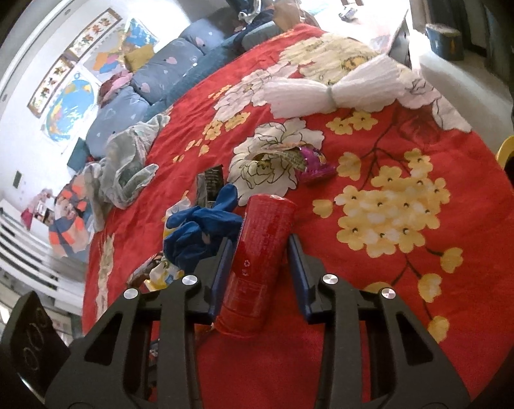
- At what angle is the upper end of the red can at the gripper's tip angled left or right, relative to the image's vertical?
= 14 degrees right
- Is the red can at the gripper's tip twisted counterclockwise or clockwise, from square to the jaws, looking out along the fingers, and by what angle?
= 14 degrees clockwise
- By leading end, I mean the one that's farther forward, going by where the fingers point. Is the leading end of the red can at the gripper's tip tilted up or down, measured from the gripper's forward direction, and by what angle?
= 67 degrees up
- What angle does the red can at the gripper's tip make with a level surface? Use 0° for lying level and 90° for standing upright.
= 14 degrees
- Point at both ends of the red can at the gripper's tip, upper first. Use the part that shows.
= (273, 194) and (237, 338)
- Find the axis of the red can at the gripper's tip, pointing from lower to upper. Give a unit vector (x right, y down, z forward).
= [0.23, -0.97, 0.09]
